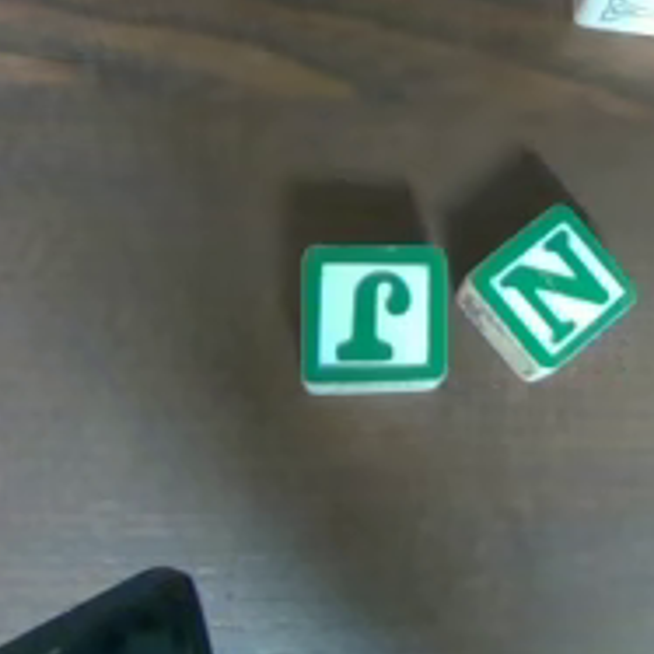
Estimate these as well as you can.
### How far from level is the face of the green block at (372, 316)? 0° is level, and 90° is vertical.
1 degree

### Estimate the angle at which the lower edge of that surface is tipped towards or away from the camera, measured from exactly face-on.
7 degrees towards

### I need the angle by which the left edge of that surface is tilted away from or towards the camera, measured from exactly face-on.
0 degrees

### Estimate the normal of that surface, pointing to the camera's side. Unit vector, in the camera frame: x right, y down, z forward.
x=-0.04, y=-0.11, z=-0.99

